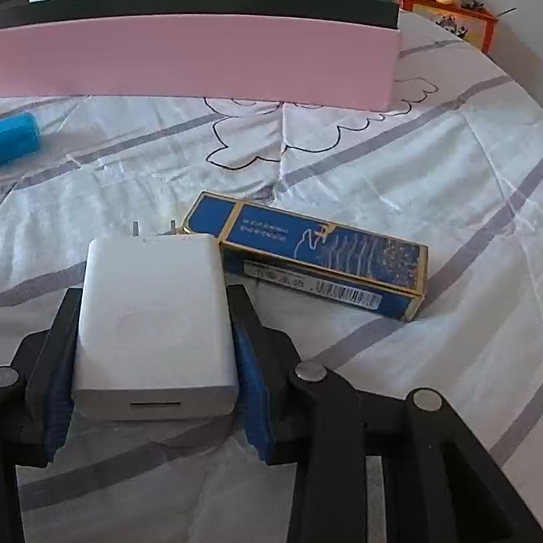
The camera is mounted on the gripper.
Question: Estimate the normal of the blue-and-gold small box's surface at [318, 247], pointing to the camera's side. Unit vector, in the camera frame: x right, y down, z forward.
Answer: x=0.06, y=-0.58, z=-0.81

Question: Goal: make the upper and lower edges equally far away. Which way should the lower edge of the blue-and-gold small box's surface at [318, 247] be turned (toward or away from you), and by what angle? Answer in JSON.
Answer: {"turn": "away", "degrees": 40}

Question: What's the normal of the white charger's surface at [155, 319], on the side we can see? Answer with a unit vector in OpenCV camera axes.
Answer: x=0.17, y=-0.61, z=-0.78

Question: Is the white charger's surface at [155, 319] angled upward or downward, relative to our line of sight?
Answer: up

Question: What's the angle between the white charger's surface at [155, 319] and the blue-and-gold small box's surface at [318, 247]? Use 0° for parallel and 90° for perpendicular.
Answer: 7 degrees

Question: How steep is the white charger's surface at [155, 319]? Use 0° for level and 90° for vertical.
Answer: 5 degrees

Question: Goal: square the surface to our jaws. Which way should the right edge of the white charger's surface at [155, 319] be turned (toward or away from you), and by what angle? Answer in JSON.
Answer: {"turn": "away", "degrees": 3}

